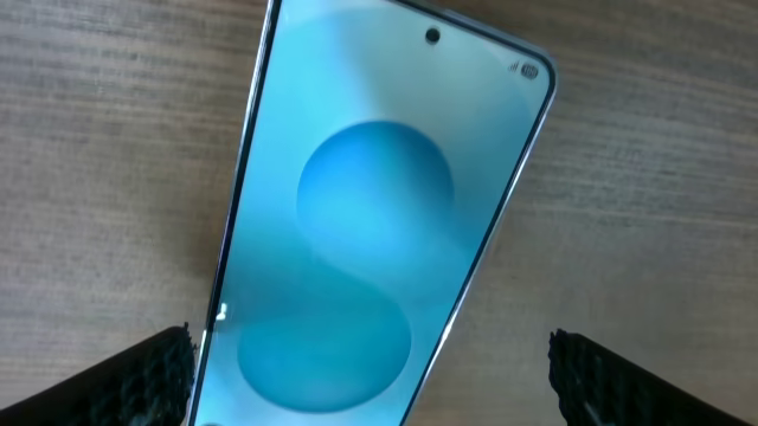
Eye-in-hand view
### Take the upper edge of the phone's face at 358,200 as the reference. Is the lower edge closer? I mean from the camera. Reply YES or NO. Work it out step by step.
Normal (right, down, forward): x=0.17, y=0.37, z=-0.91
Result: NO

